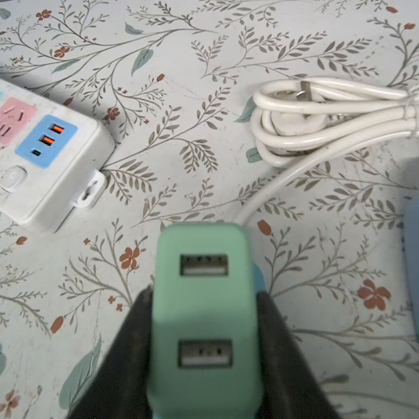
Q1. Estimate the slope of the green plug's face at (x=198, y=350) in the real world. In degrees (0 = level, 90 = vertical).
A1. 9 deg.

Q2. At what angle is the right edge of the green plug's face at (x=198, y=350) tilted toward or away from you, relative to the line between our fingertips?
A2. 2 deg toward.

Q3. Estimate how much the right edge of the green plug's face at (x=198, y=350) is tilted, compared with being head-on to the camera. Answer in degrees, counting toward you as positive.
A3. 2

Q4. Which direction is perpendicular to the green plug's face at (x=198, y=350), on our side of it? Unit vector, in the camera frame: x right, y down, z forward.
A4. x=-0.02, y=-0.32, z=-0.95

